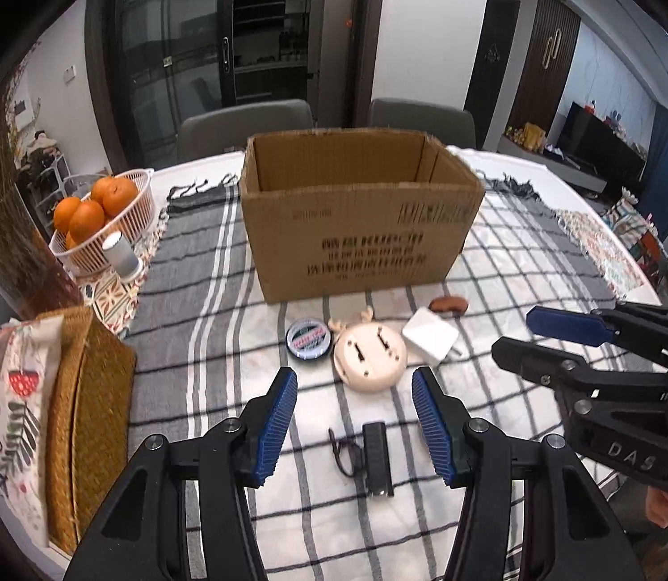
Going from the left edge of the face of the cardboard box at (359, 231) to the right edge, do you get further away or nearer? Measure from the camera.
further away
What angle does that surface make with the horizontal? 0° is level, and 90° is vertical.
88°
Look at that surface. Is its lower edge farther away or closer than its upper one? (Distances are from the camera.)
farther away
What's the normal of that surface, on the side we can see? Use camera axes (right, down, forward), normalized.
x=0.17, y=0.80, z=-0.58
